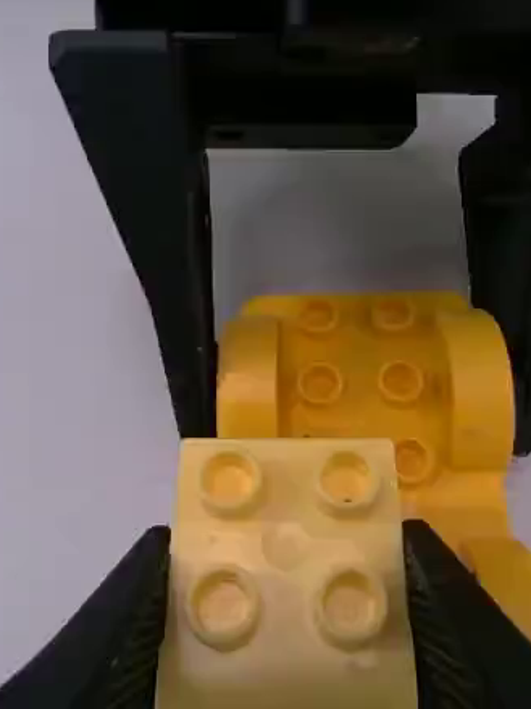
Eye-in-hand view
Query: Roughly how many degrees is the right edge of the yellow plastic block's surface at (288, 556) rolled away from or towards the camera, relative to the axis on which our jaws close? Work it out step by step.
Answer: Normal (right, down, forward): (-0.03, -0.53, -0.85)
Line between the fingertips: (1.00, -0.01, -0.05)
Result: 1 degree away from the camera.
